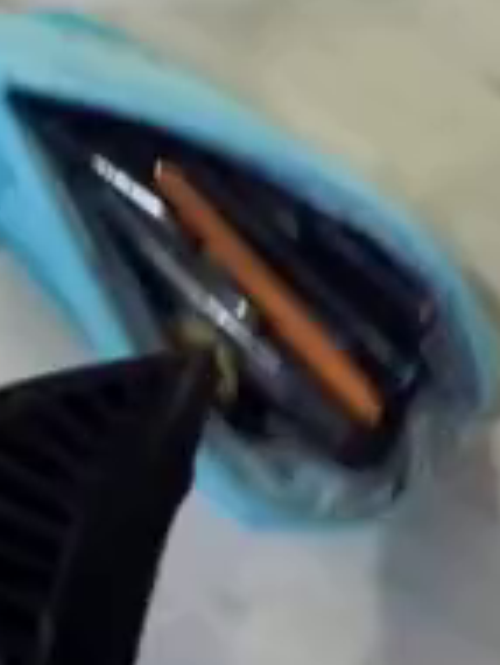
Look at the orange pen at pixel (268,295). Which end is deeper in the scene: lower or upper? the upper end
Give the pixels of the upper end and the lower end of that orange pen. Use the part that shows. (155,165) and (379,421)
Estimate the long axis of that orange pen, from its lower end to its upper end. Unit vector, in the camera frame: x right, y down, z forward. [-0.64, -0.74, 0.21]
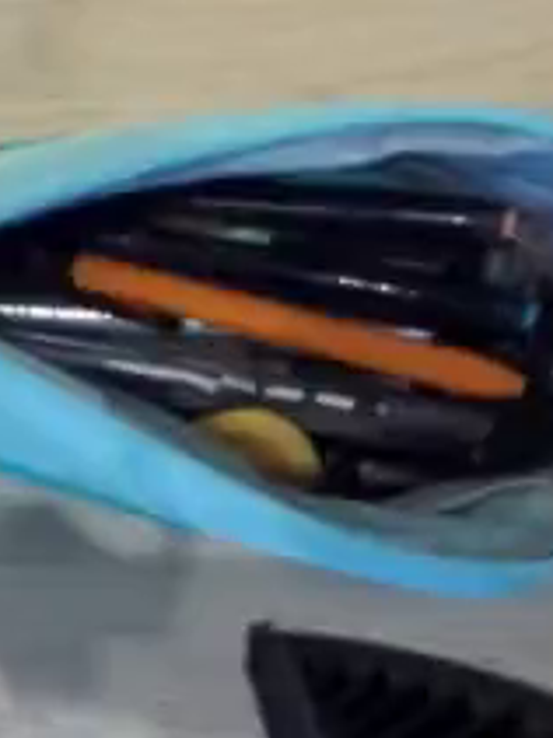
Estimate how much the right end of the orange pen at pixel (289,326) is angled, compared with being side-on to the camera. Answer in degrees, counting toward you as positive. 3
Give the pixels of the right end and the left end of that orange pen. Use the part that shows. (523,388) and (70,267)
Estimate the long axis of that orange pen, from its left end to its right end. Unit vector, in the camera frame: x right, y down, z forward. [0.96, 0.28, -0.05]
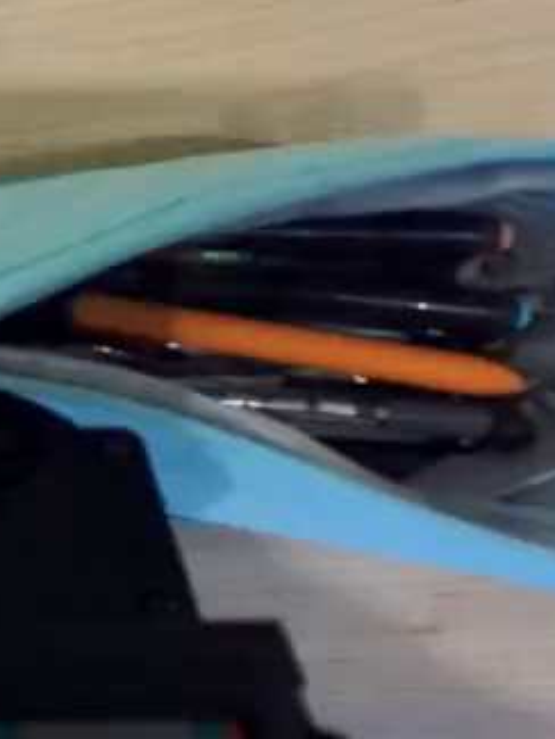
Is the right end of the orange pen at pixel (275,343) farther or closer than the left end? farther
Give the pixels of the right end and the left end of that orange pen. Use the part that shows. (524,384) and (71,309)
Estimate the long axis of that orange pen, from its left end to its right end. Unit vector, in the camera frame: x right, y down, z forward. [0.93, 0.16, 0.33]
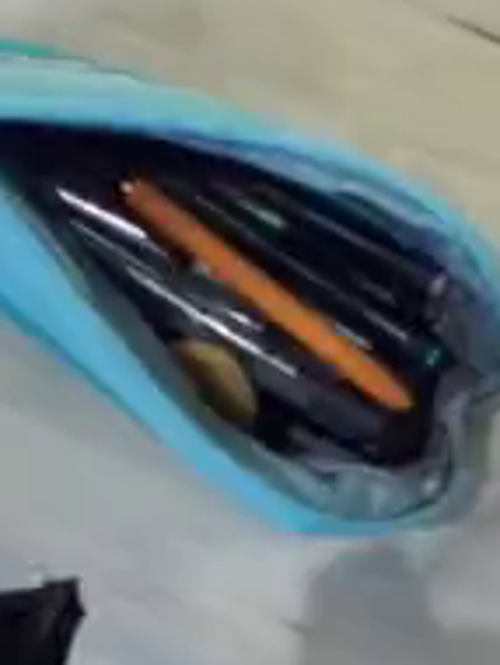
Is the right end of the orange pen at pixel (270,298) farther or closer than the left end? closer
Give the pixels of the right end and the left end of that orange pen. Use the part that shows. (410,407) and (123,183)
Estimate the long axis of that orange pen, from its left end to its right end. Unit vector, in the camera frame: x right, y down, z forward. [0.77, 0.60, -0.22]
